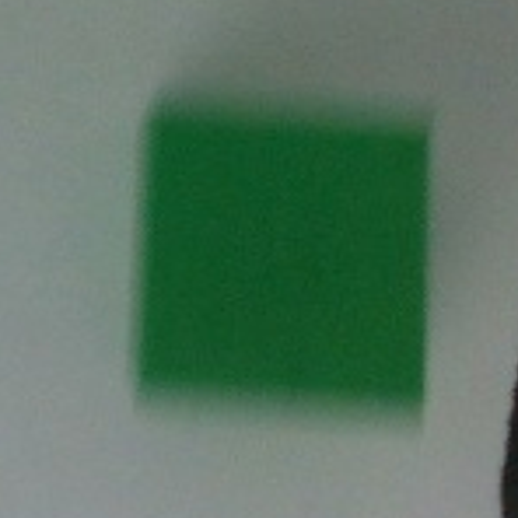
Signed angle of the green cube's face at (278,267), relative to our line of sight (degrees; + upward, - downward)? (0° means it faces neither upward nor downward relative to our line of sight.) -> -3
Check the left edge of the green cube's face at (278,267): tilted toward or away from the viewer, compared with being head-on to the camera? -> toward
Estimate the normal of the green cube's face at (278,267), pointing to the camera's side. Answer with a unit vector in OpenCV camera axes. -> x=0.14, y=0.05, z=-0.99
